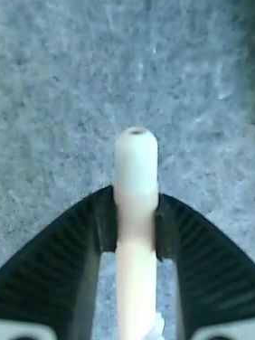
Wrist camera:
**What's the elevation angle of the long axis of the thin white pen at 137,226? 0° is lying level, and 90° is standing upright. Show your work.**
Ends: upper 136,127; lower 138,339
Axis, lower to upper (right, down, forward): x=-0.02, y=-0.90, z=-0.43
Up: x=-0.03, y=0.40, z=-0.92
Result: 2°.

